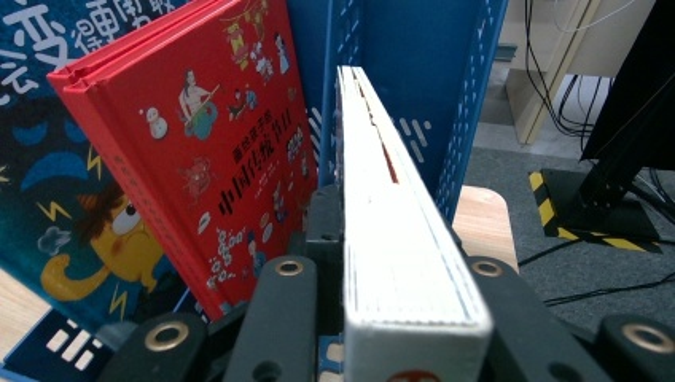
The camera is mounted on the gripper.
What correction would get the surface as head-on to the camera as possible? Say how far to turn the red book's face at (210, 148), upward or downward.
turn it 5° upward

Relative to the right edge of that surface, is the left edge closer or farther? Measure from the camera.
closer

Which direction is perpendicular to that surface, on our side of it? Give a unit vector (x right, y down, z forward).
(0.96, 0.10, -0.27)

